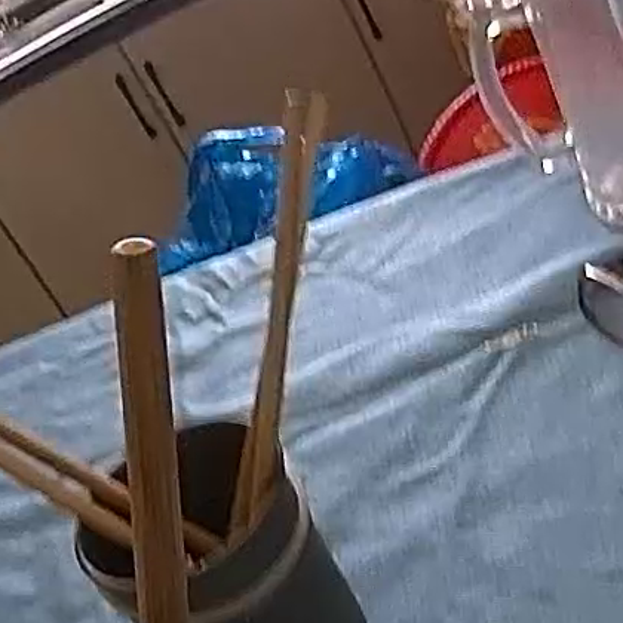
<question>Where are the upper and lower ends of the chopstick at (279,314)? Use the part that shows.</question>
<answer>(305,91) and (248,538)</answer>
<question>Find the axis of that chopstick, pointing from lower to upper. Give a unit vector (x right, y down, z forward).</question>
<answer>x=0.13, y=-0.96, z=-0.25</answer>
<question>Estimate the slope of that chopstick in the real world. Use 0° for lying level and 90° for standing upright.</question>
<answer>55 deg.</answer>
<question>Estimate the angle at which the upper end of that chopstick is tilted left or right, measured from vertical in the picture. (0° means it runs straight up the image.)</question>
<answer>Right by 7 deg.</answer>
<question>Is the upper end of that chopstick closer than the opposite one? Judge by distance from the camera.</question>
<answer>Yes.</answer>
